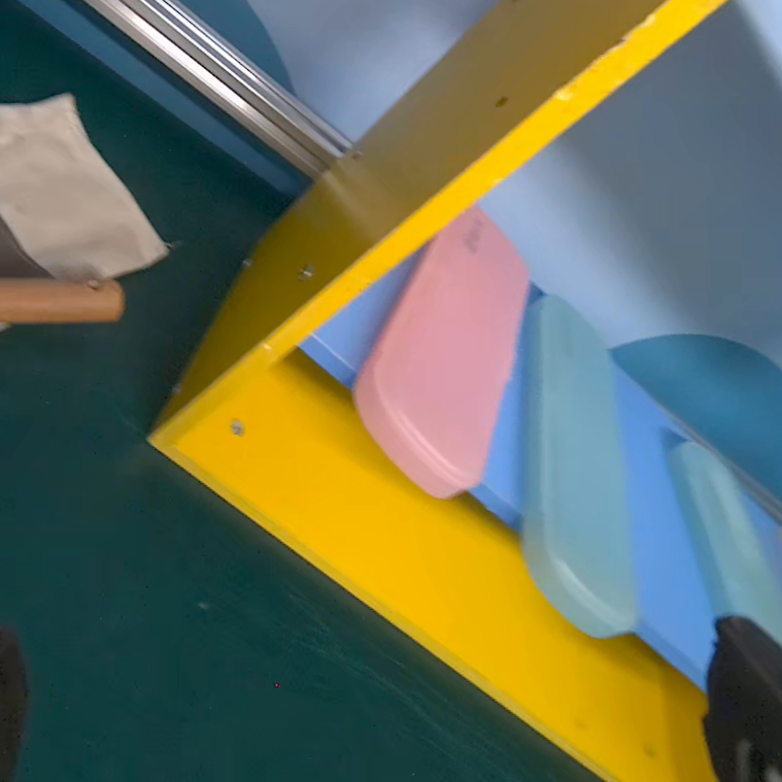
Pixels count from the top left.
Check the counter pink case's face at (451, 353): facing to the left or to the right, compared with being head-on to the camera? to the right
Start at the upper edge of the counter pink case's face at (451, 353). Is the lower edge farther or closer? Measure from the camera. closer
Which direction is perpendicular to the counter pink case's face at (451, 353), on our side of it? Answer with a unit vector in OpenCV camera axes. (0.65, -0.39, -0.65)
